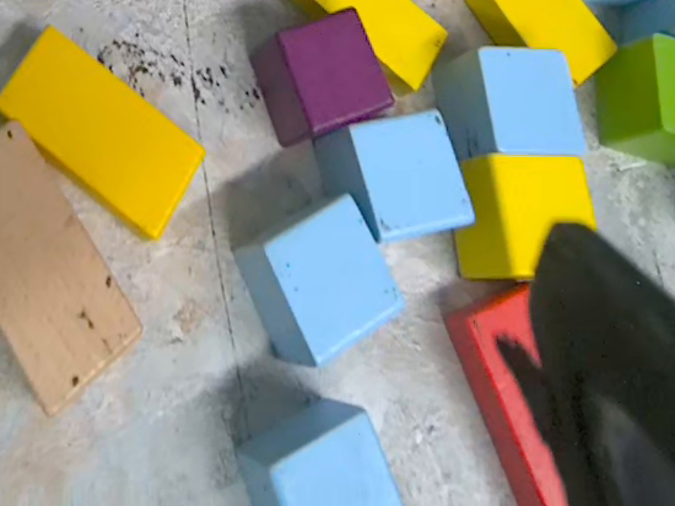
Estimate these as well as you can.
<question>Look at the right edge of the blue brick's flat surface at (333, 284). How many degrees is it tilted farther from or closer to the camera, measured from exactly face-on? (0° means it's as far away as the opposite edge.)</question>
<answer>21 degrees farther from the camera</answer>
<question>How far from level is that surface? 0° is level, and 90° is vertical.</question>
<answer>0 degrees</answer>
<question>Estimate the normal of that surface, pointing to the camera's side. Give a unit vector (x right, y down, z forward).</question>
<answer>x=0.37, y=-0.07, z=-0.93</answer>
